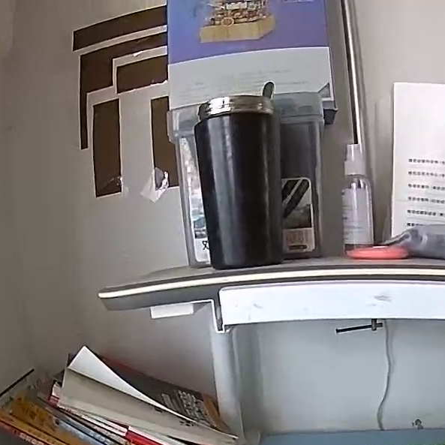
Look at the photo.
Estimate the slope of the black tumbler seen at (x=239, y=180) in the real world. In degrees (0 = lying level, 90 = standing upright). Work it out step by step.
Ends: upper (x=227, y=96); lower (x=252, y=267)
Axis, lower to upper (right, down, forward): (-0.17, -0.99, 0.00)
Up: (-0.10, -0.99, 0.04)
Result: 85°
